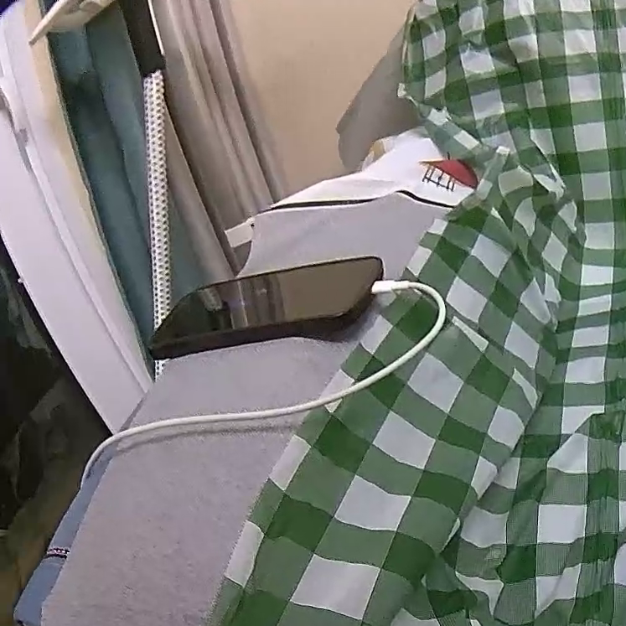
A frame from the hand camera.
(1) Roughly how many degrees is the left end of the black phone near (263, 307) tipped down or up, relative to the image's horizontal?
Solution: down by 11°
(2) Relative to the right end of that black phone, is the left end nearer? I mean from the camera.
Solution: no
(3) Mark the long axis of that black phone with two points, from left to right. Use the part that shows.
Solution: (147, 335) and (383, 288)
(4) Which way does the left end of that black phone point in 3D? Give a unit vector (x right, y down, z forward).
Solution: (-0.92, 0.10, 0.37)
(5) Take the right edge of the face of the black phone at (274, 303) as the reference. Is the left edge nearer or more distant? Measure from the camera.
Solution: more distant
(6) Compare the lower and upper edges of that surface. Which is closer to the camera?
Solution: the lower edge
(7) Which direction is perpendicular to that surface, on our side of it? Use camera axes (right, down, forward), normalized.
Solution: (-0.29, -0.84, -0.46)
